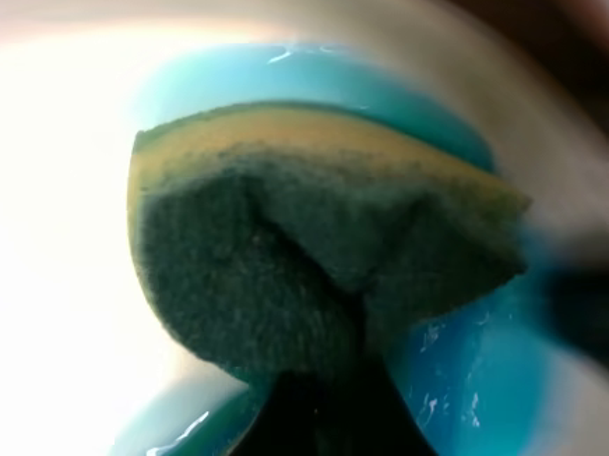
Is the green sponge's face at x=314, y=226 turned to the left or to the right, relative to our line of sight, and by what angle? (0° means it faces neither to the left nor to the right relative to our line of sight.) 11° right
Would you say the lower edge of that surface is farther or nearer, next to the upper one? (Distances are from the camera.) farther
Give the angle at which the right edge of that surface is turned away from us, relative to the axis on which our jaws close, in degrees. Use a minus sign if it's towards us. 13
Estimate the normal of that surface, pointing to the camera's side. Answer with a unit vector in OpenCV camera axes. x=0.16, y=0.16, z=-0.97
